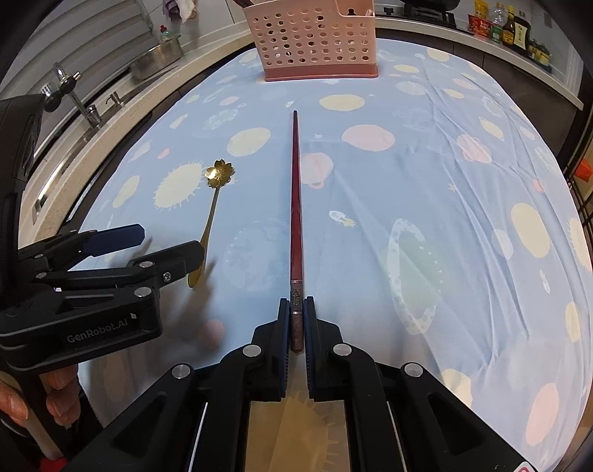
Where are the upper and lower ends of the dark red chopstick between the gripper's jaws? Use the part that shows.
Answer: (295,111) and (297,353)
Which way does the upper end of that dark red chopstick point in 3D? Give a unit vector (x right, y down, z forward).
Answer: x=-0.01, y=-0.84, z=0.54
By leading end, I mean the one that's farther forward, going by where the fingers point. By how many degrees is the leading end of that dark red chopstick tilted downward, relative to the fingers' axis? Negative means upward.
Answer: -45
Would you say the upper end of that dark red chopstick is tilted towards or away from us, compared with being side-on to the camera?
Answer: away from us
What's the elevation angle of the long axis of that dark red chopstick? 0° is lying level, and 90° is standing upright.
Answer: 2 degrees
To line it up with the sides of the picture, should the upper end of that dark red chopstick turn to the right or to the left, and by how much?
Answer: turn it 1 degree to the right
